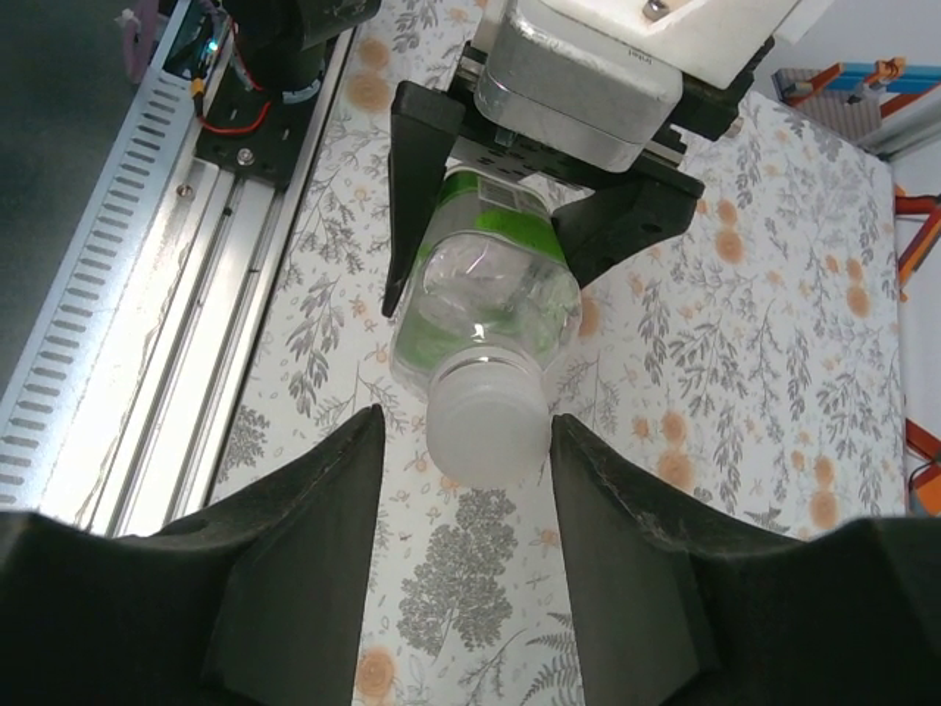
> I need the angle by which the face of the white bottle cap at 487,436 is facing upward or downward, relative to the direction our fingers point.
22 degrees upward
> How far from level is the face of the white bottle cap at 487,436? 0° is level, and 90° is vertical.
45 degrees
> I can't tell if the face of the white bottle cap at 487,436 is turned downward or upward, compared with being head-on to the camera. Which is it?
downward
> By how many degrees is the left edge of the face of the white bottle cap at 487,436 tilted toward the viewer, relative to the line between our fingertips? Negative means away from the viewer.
3
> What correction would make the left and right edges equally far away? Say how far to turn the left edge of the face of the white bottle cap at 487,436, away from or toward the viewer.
turn it 5 degrees away from the viewer
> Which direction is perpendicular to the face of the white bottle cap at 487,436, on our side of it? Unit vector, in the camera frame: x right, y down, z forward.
x=0.04, y=0.47, z=-0.88
